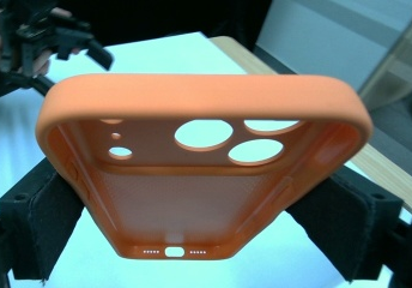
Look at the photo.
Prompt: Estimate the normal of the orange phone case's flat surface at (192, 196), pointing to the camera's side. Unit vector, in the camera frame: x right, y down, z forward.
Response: x=0.08, y=0.81, z=-0.58

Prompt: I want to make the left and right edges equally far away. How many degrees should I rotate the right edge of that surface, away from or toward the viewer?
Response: Turn it toward the viewer by 6°.

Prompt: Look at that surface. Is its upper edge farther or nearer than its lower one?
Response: Nearer.

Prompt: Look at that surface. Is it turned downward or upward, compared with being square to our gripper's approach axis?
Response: Down.

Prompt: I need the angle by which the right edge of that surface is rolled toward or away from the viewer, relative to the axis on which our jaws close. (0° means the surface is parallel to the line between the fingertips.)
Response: Toward by 1°.

